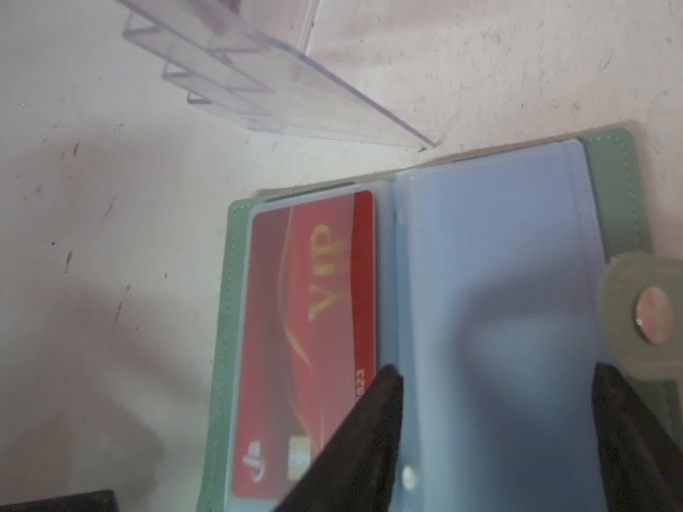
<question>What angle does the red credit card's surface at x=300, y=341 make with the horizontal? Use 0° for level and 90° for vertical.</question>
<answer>2°</answer>
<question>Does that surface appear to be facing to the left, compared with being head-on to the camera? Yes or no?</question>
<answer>Yes</answer>
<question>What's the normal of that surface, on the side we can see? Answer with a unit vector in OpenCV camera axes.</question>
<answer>[-0.65, -0.04, -0.76]</answer>
